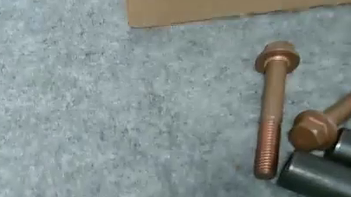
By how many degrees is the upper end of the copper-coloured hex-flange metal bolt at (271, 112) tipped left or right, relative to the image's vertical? 5 deg right.
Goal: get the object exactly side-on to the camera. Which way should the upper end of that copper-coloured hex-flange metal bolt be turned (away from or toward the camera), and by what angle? Turn it 37 deg toward the camera.
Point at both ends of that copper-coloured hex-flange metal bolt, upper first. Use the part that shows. (277, 41) and (265, 179)
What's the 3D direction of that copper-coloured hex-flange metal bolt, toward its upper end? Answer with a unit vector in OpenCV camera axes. [0.13, -0.79, 0.60]
